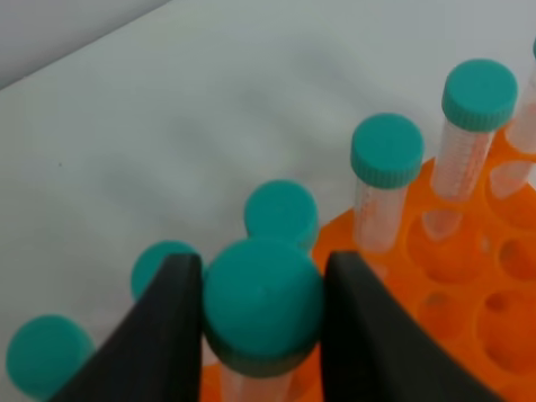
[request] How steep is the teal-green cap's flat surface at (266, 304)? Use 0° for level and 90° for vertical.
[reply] 7 degrees
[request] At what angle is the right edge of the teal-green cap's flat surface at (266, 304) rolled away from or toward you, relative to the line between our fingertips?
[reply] 0 degrees
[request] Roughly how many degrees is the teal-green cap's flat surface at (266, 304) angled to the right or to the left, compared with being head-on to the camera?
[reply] 1 degree to the right
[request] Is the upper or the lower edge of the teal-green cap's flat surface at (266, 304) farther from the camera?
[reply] the upper edge
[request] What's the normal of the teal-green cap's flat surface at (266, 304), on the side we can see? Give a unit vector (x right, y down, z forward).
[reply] (0.02, -0.52, -0.86)
